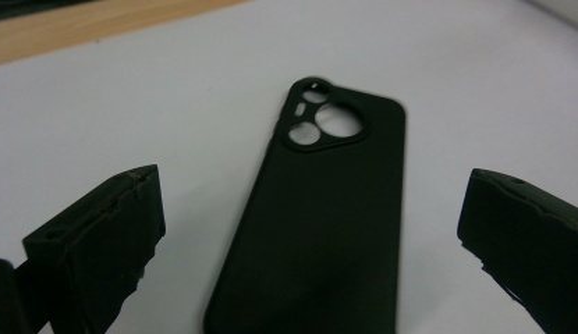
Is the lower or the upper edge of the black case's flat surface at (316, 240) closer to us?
The lower edge

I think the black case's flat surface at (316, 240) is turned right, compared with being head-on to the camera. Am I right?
Yes

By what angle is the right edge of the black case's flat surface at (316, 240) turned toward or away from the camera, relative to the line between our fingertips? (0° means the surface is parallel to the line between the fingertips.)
4° away from the camera

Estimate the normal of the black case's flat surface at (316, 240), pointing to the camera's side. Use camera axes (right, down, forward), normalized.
[0.09, -0.55, -0.83]

